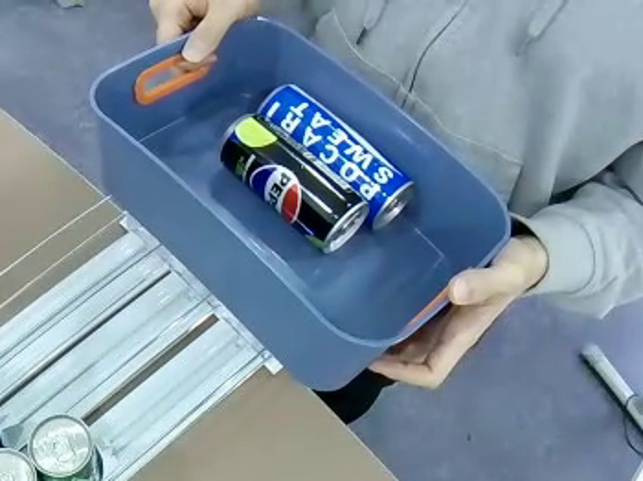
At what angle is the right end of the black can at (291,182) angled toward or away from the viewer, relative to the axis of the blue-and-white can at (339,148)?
0 degrees

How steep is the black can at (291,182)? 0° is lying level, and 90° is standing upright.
2 degrees

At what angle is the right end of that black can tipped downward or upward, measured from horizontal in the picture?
Down by 40 degrees

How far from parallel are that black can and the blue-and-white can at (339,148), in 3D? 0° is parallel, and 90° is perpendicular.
0 degrees

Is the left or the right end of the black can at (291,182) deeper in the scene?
Left

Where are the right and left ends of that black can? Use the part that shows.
(352,235) and (228,131)

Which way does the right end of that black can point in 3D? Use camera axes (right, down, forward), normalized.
x=0.72, y=0.65, z=-0.23

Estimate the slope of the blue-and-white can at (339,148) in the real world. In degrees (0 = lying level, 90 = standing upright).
2 degrees

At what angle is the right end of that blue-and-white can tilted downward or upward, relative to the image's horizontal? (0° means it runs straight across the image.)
Down by 39 degrees

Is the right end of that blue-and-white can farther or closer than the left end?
Closer

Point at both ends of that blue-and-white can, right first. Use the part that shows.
(407,205) and (268,94)

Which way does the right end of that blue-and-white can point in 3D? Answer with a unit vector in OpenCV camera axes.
x=0.73, y=0.65, z=-0.23

